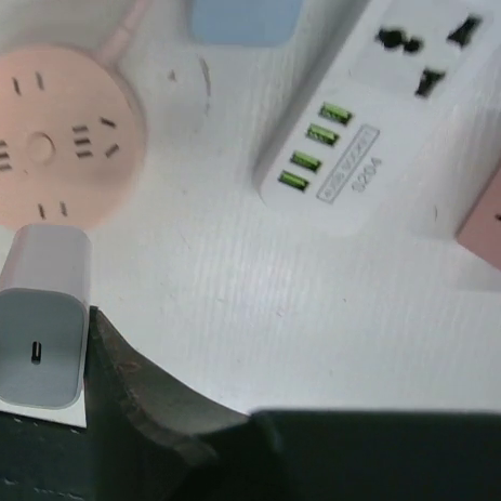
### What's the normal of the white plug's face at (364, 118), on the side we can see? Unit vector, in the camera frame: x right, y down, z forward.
(0.05, 0.31, -0.95)

